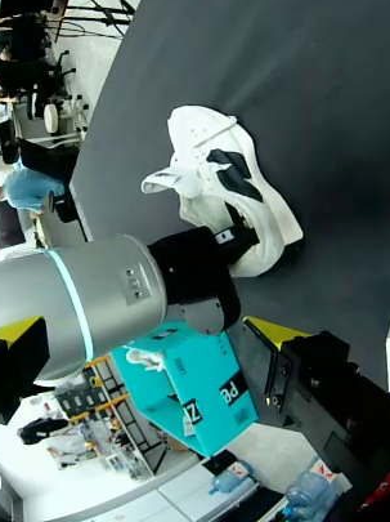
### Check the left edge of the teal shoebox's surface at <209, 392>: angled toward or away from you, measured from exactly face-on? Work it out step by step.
Normal (right, down, forward): [0.54, -0.24, -0.80]
Result: toward me

